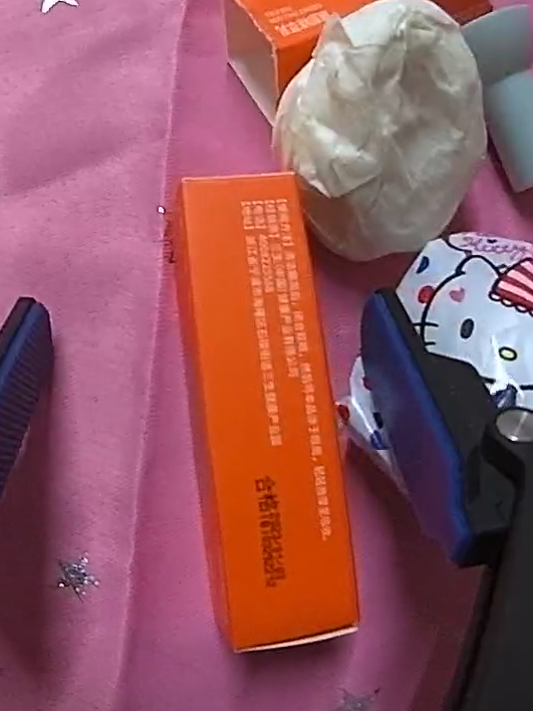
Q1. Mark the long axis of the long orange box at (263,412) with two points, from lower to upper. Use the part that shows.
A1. (290,647) and (232,172)

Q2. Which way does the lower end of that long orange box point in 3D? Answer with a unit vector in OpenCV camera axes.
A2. (0.13, 0.99, -0.07)

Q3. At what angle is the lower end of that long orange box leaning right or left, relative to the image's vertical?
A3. 7 degrees right

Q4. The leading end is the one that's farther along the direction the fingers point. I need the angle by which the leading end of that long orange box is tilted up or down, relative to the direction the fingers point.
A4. 51 degrees up

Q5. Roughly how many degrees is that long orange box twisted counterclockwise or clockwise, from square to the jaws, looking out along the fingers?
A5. 8 degrees counterclockwise

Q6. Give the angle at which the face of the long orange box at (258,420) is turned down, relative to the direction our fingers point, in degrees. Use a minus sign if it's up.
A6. -40

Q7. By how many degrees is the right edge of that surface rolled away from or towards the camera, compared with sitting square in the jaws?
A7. 6 degrees away from the camera

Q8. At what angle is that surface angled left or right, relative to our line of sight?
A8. 12 degrees right

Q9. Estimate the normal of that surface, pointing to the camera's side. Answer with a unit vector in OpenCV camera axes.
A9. (0.22, -0.10, -0.97)

